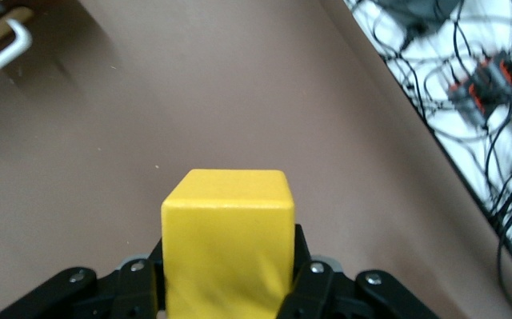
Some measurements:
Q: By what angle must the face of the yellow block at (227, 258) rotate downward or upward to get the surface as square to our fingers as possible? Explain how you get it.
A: Normal (right, down, forward): x=0.05, y=0.18, z=-0.98
Fingers: x=0.00, y=-0.21, z=0.98
Result: turn it 2 degrees downward
